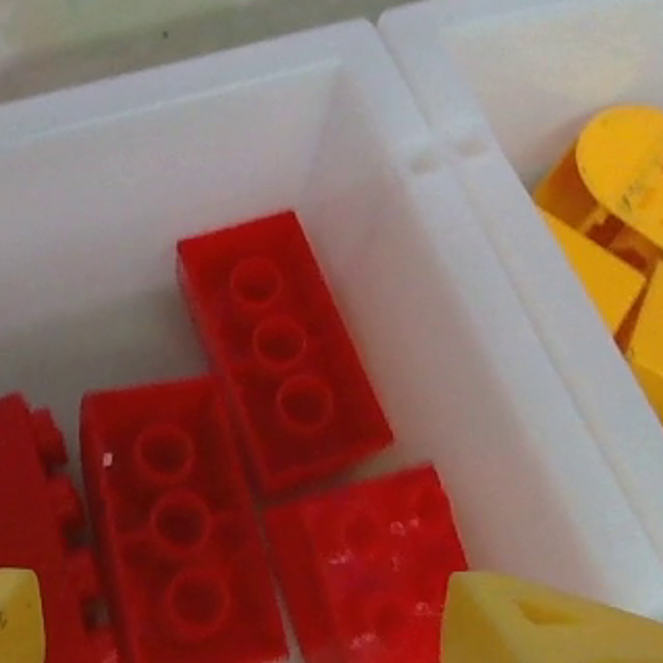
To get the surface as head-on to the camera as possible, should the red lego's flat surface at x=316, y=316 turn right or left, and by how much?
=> Turn it left by 7 deg.
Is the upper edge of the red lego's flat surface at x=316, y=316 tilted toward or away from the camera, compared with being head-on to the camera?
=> Away.
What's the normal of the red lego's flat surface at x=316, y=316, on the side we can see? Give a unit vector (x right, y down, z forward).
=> x=0.13, y=-0.29, z=-0.95
